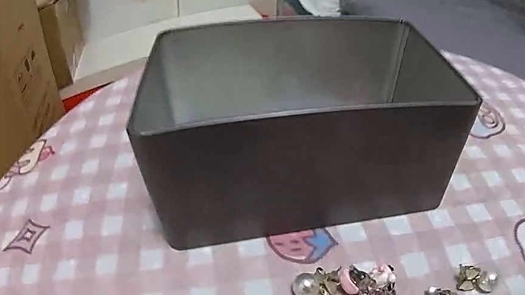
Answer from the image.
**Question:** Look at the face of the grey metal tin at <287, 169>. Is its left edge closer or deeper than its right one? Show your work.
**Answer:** Normal (right, down, forward): [0.12, 0.63, -0.77]
Result: closer

